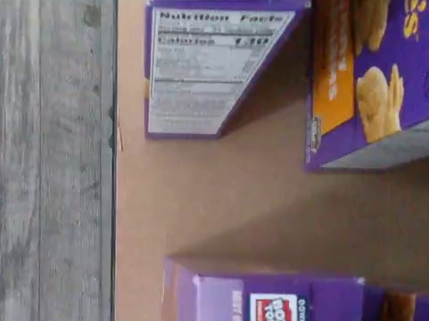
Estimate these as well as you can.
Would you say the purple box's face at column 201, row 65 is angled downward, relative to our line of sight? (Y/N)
Y

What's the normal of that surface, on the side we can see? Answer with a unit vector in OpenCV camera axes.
[-0.01, 0.99, -0.15]

